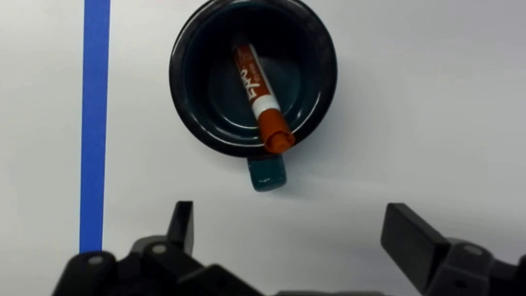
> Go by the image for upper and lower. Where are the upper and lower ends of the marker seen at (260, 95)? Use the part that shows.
(237, 34) and (282, 152)
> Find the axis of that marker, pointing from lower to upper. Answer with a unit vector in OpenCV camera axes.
x=-0.25, y=-0.72, z=0.64
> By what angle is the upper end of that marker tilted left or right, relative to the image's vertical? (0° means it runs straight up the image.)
21° left
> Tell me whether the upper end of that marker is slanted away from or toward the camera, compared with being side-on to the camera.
away
